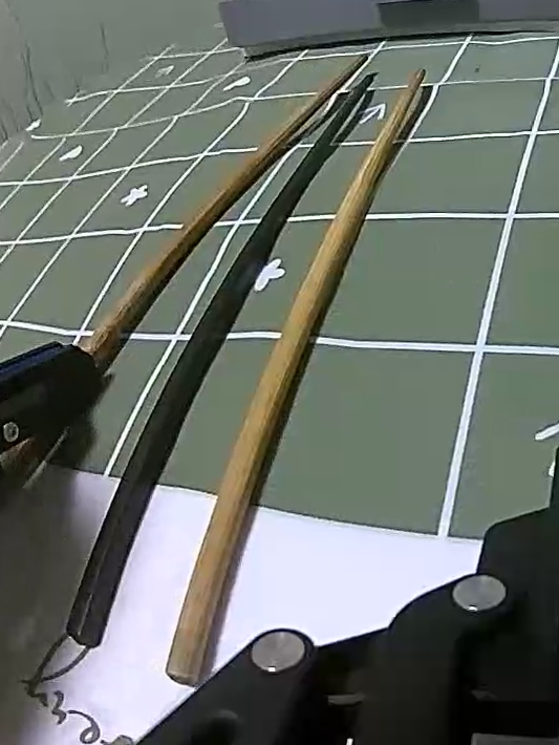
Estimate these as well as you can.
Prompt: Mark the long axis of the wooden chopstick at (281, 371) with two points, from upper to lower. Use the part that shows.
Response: (425, 73) and (184, 683)

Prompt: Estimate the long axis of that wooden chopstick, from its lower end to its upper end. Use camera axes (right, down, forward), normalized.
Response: x=0.33, y=-0.78, z=0.53

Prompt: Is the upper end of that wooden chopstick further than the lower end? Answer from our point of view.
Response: Yes.

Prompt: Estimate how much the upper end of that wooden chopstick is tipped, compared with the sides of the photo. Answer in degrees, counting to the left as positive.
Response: -22

